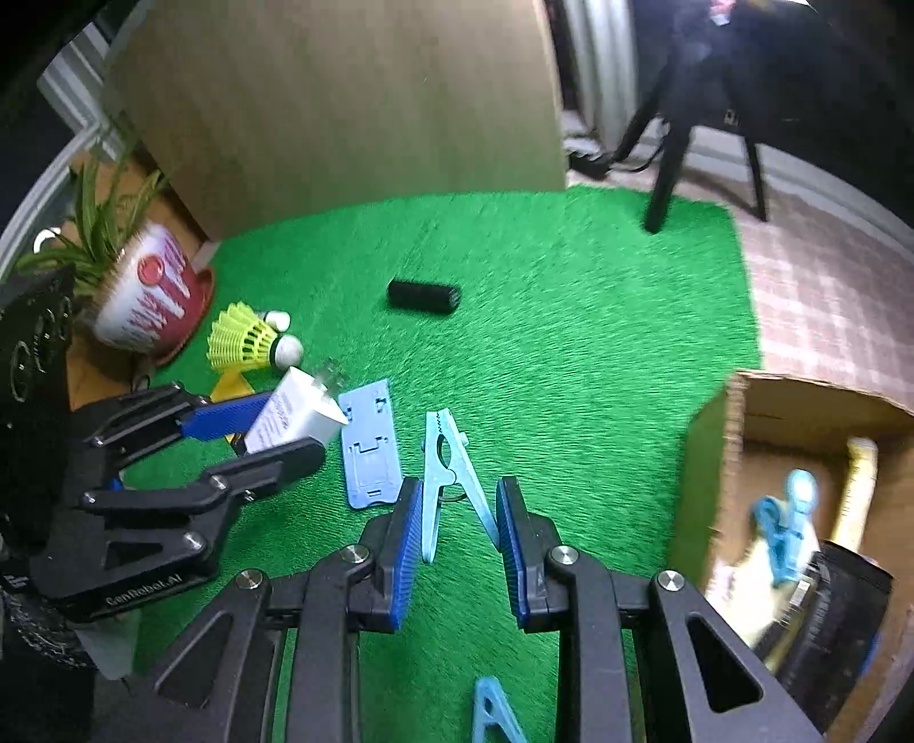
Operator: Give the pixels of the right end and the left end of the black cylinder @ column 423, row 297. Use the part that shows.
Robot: column 459, row 303 and column 387, row 291
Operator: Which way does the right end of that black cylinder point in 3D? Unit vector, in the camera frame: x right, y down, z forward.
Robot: x=0.87, y=0.24, z=-0.43
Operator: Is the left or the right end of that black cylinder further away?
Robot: The left end
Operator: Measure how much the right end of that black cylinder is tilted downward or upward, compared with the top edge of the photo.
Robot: 9 degrees downward
